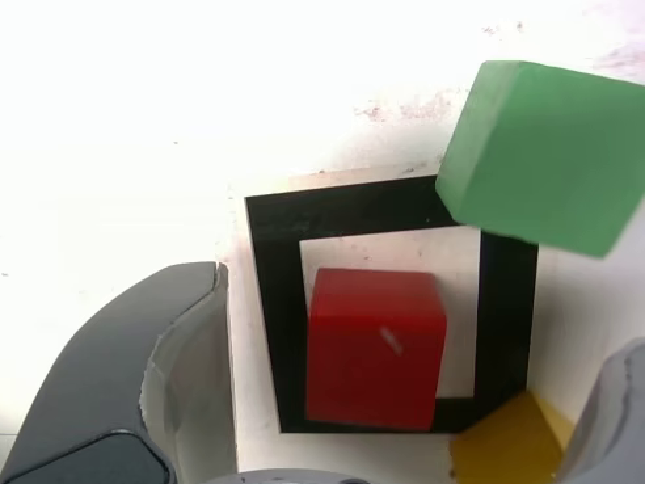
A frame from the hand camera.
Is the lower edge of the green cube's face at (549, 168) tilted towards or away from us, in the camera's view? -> Away
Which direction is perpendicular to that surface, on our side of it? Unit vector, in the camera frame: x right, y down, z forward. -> (-0.05, 0.31, -0.95)
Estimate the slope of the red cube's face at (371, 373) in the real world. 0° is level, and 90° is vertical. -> 1°
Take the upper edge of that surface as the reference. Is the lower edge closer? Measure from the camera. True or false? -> False
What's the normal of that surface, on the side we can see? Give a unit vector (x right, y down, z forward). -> (-0.05, 0.30, -0.95)
